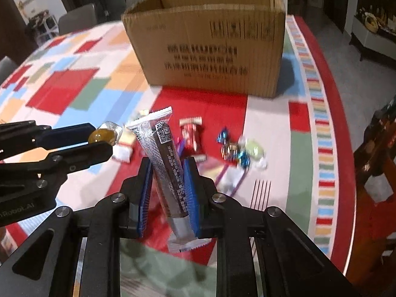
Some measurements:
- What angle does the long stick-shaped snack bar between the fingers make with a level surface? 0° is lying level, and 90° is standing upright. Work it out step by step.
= Ends: upper (150, 111); lower (189, 250)
Axis, lower to upper (right, down, forward): x=-0.25, y=-0.96, z=-0.15
Up: x=-0.11, y=-0.49, z=-0.86
Result: 39°.
